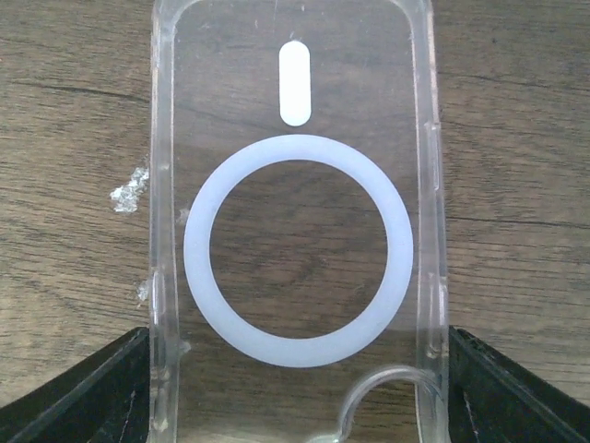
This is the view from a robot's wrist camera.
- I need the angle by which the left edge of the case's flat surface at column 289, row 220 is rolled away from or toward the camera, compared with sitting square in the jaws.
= Toward by 1°
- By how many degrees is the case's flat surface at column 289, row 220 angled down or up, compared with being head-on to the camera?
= Up by 4°
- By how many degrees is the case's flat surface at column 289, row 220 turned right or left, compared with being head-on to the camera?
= 0°
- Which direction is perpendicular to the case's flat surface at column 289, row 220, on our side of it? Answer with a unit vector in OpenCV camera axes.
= [0.02, -0.07, -1.00]
